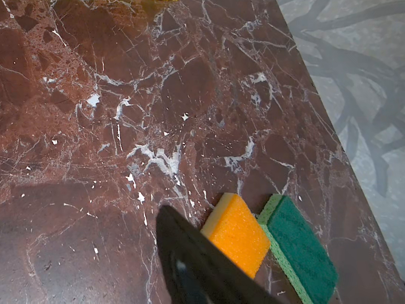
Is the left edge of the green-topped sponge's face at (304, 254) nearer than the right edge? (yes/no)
yes

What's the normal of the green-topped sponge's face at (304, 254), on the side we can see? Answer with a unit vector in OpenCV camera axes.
(0.75, -0.16, -0.64)

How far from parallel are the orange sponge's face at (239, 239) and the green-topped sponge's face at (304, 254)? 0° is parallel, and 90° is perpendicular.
1 degree

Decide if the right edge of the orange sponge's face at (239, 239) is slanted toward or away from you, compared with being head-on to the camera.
away

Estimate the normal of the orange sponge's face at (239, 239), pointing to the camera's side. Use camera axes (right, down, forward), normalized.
(0.76, -0.17, -0.63)

